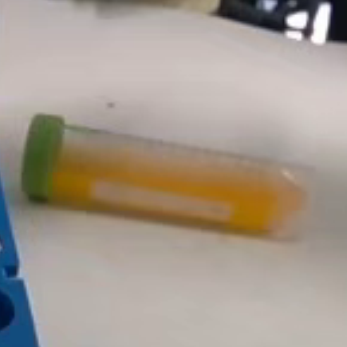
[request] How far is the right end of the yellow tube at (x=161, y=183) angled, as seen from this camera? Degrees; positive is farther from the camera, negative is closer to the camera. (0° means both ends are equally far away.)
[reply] 1
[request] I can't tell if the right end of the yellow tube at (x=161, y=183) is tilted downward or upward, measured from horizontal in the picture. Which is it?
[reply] Down
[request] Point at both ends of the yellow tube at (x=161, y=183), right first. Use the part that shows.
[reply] (x=305, y=205) and (x=22, y=162)
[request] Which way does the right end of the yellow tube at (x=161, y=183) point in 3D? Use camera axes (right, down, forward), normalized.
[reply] x=0.99, y=0.16, z=0.03
